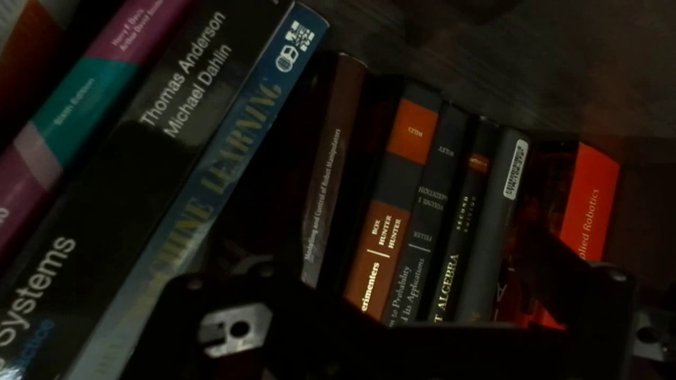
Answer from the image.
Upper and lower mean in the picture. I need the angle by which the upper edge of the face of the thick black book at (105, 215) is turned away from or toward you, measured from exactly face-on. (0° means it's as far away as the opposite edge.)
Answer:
4° toward me
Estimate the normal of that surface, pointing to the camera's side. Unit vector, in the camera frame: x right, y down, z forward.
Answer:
[0.46, 0.01, -0.89]
